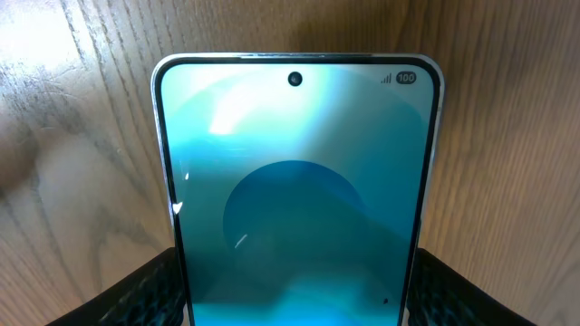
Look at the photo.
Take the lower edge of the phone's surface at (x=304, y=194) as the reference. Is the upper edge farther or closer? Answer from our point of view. closer
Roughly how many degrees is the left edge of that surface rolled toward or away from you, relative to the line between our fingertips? away by 2°
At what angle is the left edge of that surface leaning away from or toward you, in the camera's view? 0°
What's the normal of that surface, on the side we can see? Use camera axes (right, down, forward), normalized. [-0.05, 0.32, -0.95]
